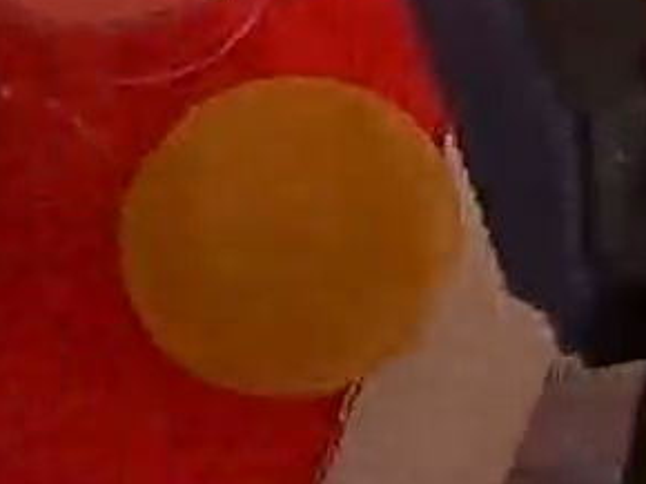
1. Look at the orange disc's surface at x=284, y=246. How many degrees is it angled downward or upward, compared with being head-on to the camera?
0°.
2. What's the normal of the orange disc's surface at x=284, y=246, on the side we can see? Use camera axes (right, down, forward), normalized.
(0.01, 0.00, -1.00)
